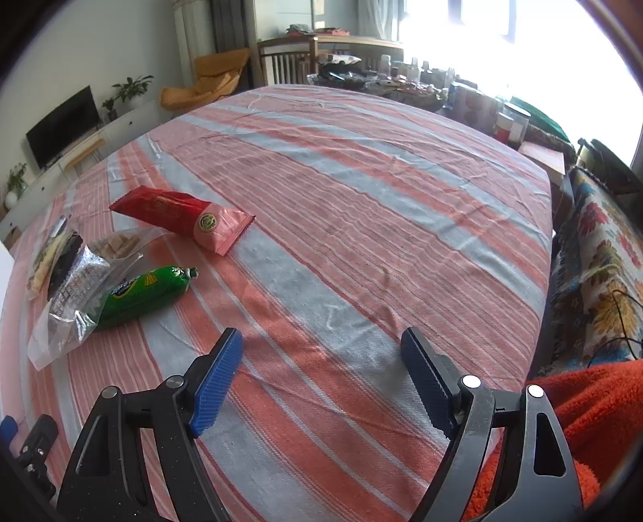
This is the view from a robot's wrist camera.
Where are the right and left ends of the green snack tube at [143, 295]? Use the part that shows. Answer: [196, 270] and [92, 323]
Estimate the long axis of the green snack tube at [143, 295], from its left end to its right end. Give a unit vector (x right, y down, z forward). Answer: [0.88, -0.39, 0.29]
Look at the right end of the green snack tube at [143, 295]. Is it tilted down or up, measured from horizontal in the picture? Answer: Up.
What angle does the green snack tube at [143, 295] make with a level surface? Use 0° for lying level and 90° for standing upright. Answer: 0 degrees.
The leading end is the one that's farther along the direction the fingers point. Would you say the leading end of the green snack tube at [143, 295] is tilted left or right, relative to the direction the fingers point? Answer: Right.
